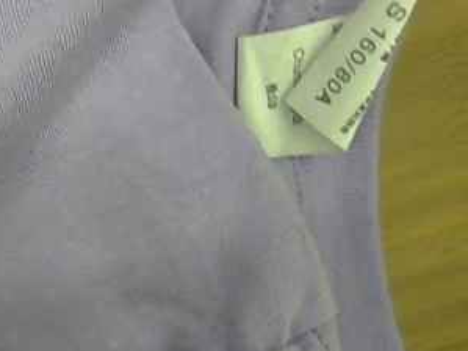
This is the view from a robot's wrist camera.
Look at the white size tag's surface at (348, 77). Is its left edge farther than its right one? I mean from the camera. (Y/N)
N

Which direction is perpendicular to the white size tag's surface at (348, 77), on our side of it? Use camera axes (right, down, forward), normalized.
[0.30, 0.02, -0.95]

